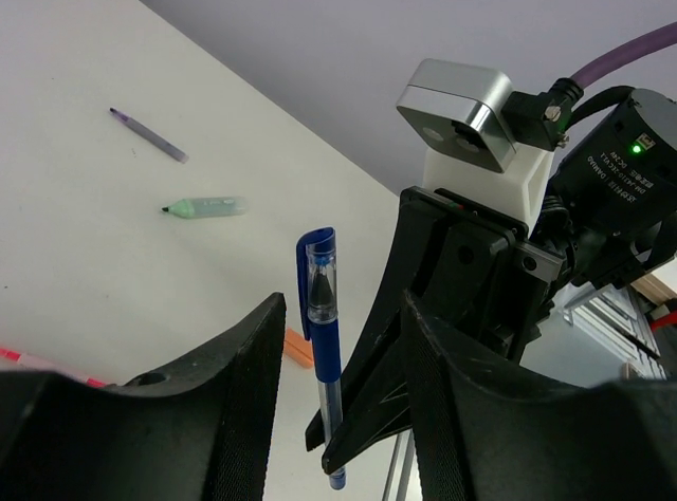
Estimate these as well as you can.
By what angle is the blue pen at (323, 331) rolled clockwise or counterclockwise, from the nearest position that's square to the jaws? Counterclockwise by 3 degrees.
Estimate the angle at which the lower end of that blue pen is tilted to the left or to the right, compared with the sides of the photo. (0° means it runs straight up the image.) To the right by 6 degrees.
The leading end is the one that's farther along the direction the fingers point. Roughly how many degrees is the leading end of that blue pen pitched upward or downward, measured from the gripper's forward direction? Upward by 71 degrees.
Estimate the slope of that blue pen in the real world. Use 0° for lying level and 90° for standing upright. 53 degrees.
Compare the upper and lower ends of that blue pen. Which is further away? The lower end.
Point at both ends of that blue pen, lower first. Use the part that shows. (335, 442) and (312, 229)
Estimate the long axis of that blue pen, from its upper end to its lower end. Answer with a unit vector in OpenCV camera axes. (0.06, 0.85, 0.52)
